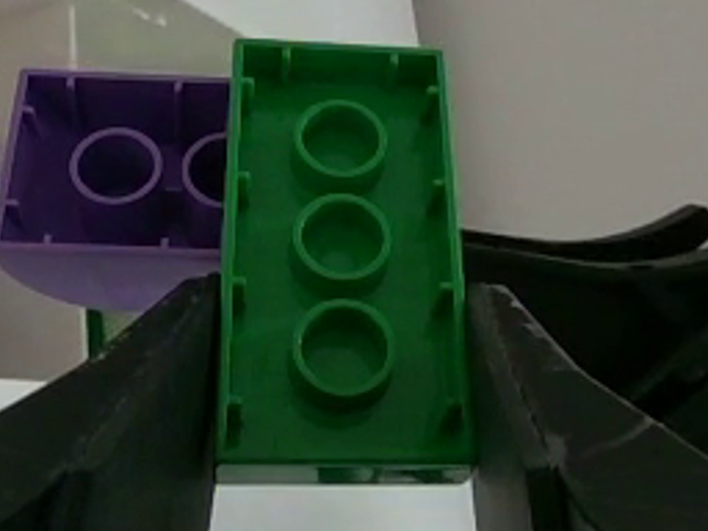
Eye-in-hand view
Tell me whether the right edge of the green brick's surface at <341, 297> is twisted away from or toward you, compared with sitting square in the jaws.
Away from me
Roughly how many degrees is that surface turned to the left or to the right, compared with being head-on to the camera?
To the right by 7°
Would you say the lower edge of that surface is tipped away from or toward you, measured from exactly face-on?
Toward me
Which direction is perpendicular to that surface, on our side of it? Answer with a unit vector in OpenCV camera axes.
x=0.12, y=-0.49, z=-0.86
